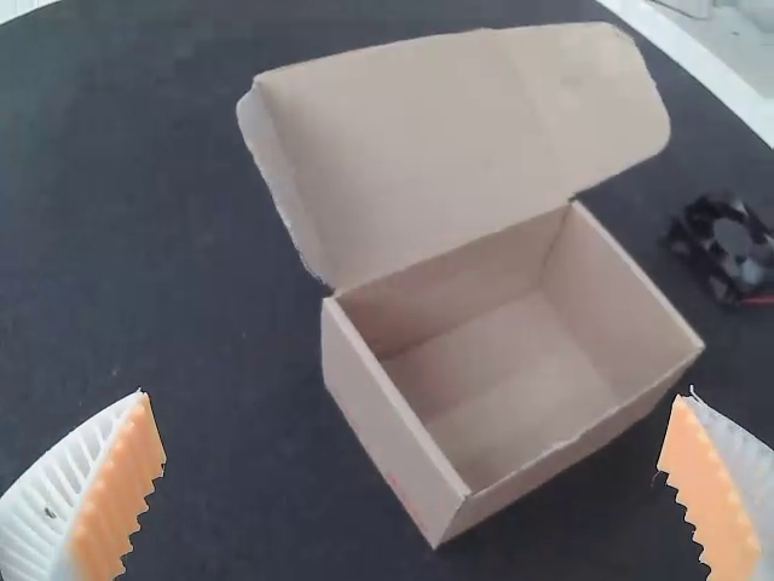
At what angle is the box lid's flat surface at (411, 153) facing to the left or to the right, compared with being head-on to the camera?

To the right by 33 degrees.

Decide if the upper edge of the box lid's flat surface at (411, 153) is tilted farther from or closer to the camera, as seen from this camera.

Farther from the camera.

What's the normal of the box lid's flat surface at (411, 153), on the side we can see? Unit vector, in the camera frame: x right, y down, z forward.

(0.49, -0.10, -0.87)

